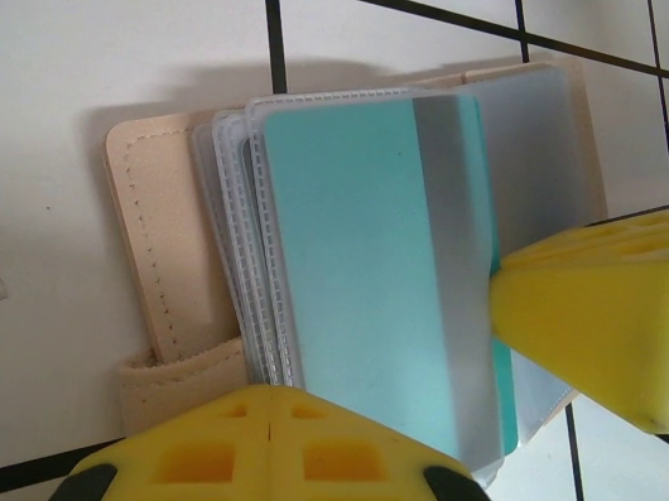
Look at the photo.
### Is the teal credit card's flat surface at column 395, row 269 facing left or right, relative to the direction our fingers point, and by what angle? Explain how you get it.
Normal (right, down, forward): (0.56, 0.00, -0.83)
Fingers: (-0.12, -0.48, 0.87)
Result: 29 deg right

